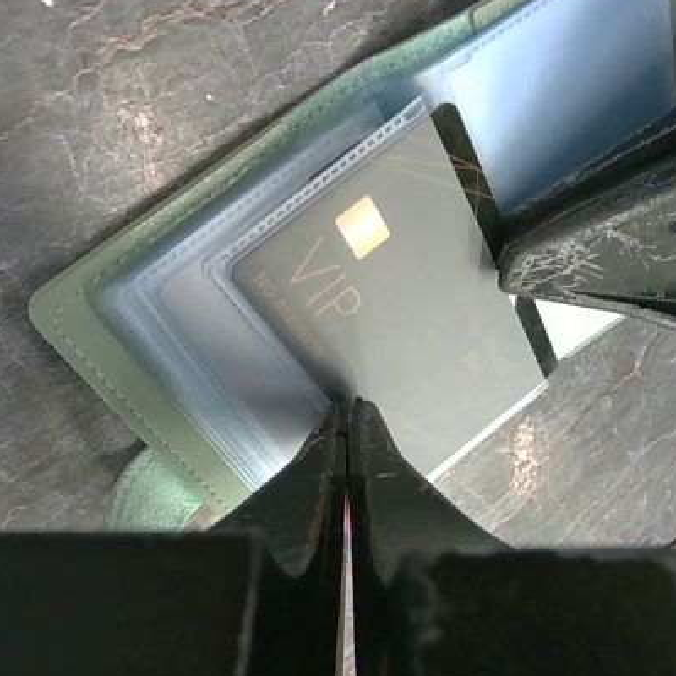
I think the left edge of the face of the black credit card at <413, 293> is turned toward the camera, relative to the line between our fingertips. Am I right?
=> Yes.
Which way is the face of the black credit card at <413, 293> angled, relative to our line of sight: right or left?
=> Right.
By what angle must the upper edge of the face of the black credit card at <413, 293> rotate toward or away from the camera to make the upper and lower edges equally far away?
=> Turn it 23° away from the camera.
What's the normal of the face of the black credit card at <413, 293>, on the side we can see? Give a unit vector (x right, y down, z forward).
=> (0.46, 0.37, -0.80)
